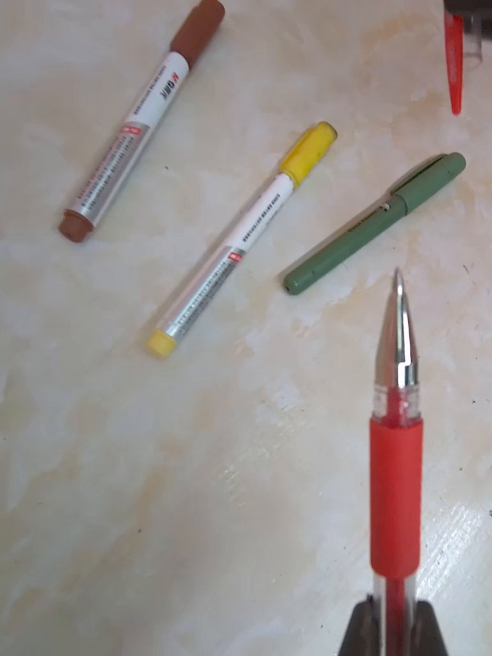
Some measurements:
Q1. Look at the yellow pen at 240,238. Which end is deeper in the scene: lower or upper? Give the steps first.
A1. Ends: upper 329,124; lower 151,352
Axis, lower to upper (right, down, forward): (0.55, -0.77, 0.34)
Result: upper

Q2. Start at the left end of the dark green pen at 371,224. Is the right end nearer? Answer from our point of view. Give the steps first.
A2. Ends: right 462,155; left 285,289
Axis, left to right (right, down, forward): (0.77, -0.58, 0.26)
Result: no

